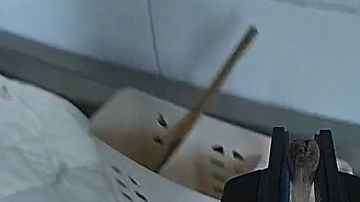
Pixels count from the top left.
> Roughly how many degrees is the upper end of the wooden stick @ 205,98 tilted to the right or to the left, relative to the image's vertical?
right by 36°
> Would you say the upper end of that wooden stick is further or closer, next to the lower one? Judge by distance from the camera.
closer
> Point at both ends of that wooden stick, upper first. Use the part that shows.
257,28 and 153,169
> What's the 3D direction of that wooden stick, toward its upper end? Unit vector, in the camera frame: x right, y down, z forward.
[0.44, -0.63, -0.64]
